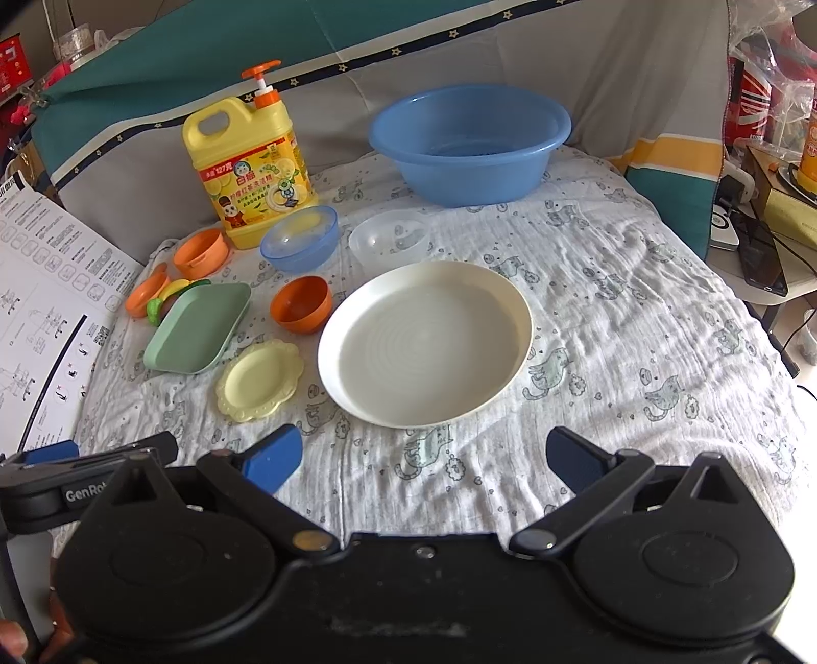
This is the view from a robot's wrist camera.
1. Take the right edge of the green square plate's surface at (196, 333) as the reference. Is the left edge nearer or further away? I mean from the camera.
further away
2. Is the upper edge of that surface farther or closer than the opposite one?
farther
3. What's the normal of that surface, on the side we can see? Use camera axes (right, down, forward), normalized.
x=-0.20, y=-0.63, z=-0.75
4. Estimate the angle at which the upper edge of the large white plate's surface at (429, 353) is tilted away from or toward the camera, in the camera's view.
away by 40 degrees
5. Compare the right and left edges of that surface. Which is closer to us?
right
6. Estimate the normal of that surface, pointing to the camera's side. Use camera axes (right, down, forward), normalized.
x=-0.23, y=-0.67, z=-0.71
